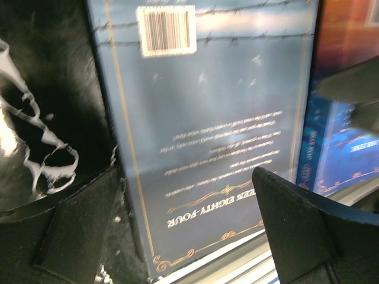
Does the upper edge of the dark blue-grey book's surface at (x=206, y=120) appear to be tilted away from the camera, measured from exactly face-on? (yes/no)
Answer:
no
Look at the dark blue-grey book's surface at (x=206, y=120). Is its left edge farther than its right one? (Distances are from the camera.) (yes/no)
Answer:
no
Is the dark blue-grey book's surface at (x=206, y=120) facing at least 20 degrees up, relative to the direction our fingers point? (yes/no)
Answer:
yes
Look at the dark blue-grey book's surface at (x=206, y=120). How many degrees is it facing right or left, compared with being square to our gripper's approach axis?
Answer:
right by 28 degrees
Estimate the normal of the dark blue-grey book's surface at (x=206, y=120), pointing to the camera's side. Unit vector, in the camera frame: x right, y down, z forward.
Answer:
[0.43, 0.33, -0.84]
